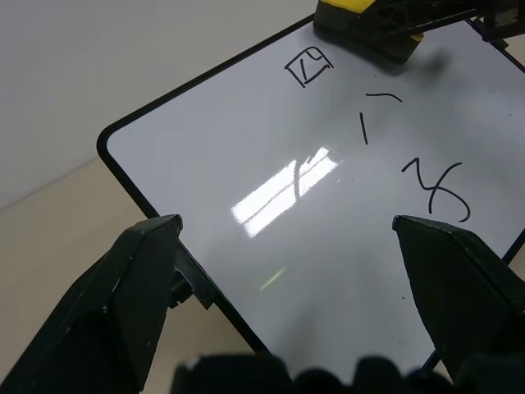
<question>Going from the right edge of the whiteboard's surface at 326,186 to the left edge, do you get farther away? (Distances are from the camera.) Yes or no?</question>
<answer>No.</answer>
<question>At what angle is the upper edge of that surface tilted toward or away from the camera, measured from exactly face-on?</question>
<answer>23 degrees away from the camera.</answer>
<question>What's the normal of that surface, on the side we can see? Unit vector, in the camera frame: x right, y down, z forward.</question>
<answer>[0.15, -0.34, -0.93]</answer>
